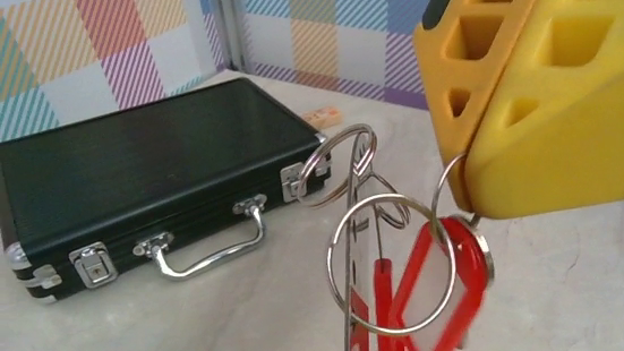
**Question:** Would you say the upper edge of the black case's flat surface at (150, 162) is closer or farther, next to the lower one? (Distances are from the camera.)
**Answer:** farther

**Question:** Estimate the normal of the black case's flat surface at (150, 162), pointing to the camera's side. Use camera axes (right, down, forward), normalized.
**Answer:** [-0.06, -0.81, -0.58]

